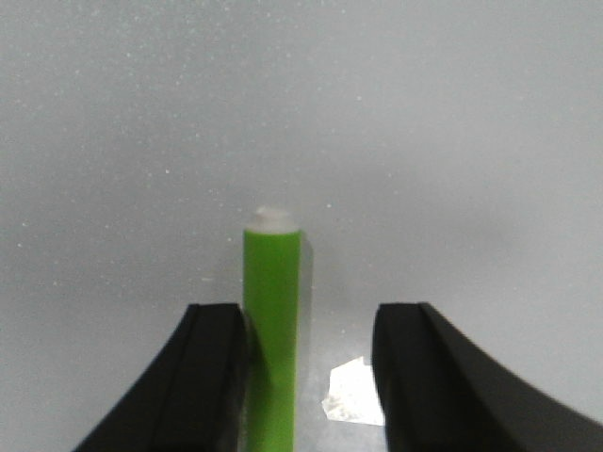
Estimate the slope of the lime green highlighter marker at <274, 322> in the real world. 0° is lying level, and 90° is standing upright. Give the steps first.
Ends: upper <275, 207>; lower <272, 451>
Axis, lower to upper (right, down, forward): (0.02, -0.99, -0.11)
Up: (0.02, 0.11, -0.99)
Result: 0 deg
